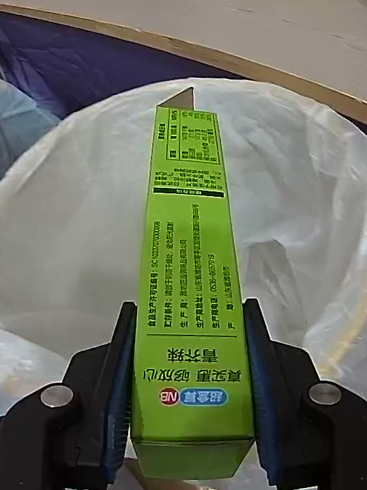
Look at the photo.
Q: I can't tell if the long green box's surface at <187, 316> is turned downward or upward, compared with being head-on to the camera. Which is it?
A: Upward
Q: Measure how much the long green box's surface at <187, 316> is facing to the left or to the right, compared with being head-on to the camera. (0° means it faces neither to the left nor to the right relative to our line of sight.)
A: 0 degrees
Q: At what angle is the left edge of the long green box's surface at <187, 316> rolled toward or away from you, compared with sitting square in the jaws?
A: 0 degrees
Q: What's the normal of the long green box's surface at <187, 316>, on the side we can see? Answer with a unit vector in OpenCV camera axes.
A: x=0.00, y=-0.64, z=-0.77
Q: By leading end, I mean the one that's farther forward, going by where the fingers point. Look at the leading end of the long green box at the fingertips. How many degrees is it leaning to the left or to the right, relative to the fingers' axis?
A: 0 degrees
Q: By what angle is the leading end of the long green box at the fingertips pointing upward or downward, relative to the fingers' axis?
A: 31 degrees upward
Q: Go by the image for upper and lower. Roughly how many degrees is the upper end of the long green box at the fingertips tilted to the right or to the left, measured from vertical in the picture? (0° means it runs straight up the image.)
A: 0 degrees
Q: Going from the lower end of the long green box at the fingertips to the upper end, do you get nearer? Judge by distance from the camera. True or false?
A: False
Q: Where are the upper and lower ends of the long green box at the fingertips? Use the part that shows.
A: <188, 89> and <191, 479>
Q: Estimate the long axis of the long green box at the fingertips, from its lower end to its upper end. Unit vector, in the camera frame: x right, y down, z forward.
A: x=0.01, y=-0.77, z=0.64
